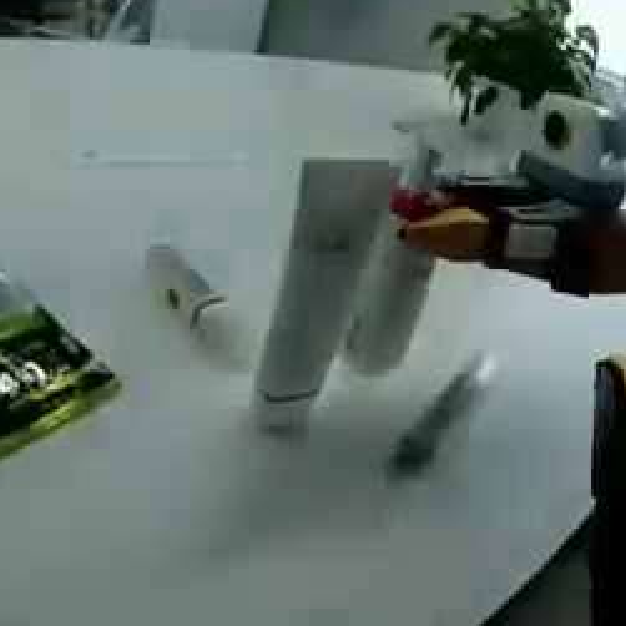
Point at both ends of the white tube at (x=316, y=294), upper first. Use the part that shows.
(x=354, y=155) and (x=275, y=431)
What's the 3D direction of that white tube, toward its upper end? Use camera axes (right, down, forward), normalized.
x=0.22, y=-0.78, z=-0.59
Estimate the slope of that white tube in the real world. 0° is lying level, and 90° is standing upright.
88°
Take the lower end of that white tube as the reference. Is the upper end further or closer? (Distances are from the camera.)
Closer
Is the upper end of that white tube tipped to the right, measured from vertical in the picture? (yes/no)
Yes
